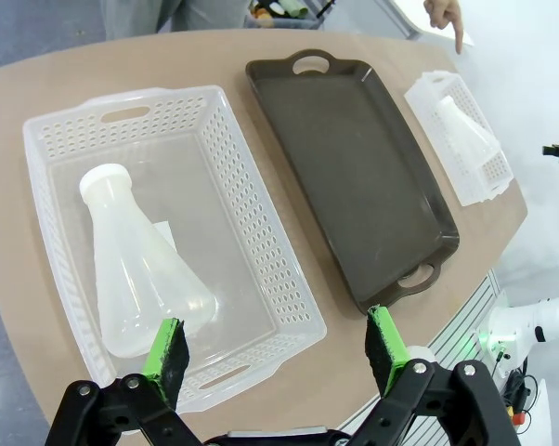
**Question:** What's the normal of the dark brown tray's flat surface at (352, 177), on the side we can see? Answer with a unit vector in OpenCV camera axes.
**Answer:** (0.45, -0.30, -0.85)

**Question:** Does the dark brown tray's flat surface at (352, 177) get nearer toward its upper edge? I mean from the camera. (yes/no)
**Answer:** no

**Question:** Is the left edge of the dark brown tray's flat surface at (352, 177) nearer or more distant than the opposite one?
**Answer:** nearer

